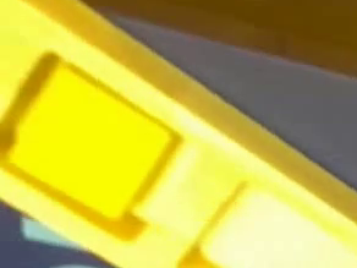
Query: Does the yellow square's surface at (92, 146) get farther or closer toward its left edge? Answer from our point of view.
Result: farther
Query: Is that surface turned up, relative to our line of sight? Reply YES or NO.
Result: NO
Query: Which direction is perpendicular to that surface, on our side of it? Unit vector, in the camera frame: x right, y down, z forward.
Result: x=-0.47, y=0.42, z=-0.78
